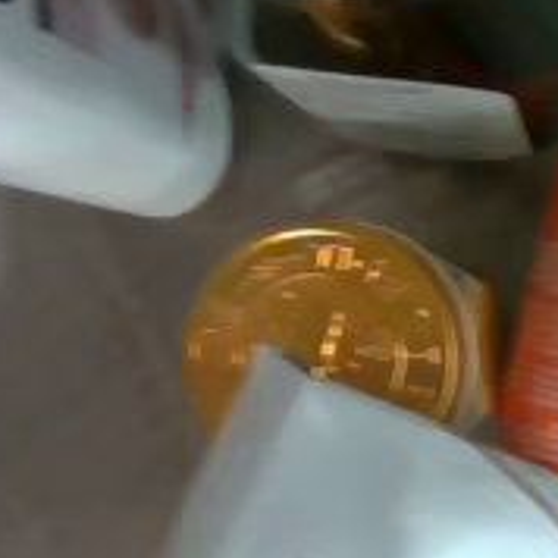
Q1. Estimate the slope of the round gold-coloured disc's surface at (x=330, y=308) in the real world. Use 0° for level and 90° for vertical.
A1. 5 degrees

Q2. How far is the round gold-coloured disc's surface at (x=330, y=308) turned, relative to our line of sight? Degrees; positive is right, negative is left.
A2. -13

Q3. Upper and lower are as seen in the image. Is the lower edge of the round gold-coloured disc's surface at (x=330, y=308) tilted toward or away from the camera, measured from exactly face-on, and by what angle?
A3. toward by 6 degrees

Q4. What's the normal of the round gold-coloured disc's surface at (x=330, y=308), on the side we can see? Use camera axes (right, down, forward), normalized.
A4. (-0.26, -0.13, -0.96)

